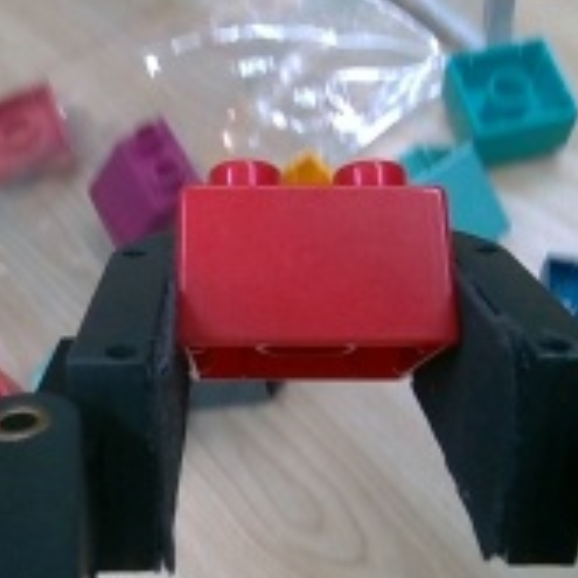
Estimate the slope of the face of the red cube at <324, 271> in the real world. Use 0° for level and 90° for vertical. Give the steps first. Normal (right, down, forward): x=0.04, y=-0.21, z=-0.98
Up: x=-0.07, y=-0.42, z=-0.90
Result: 15 degrees.
